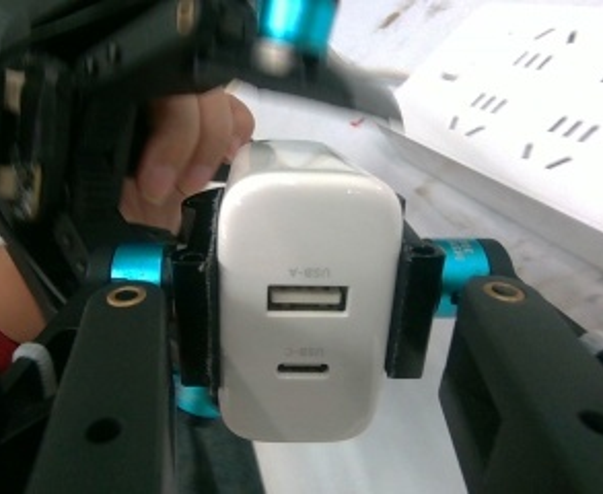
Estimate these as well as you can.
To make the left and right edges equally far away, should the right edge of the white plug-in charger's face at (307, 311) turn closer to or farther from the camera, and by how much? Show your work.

Normal (right, down, forward): x=0.10, y=0.30, z=-0.95
Result: Turn it closer to the camera by 7 degrees

